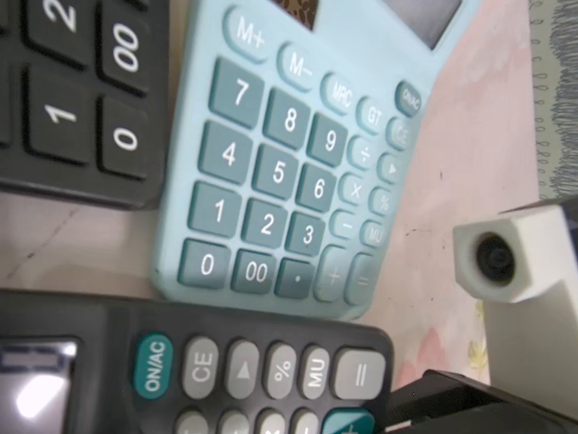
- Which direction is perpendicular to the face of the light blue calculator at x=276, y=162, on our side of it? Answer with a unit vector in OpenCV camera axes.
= (0.66, 0.09, -0.74)
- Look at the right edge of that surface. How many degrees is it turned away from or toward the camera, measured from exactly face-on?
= away from the camera by 39°
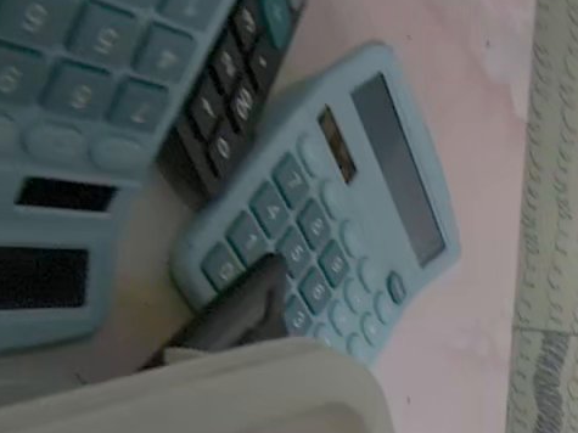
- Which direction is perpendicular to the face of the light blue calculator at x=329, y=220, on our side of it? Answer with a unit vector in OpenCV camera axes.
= (0.73, 0.11, -0.67)
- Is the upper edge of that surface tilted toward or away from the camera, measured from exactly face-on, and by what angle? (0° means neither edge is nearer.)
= toward the camera by 10°
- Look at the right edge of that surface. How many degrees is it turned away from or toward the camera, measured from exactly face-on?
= away from the camera by 50°
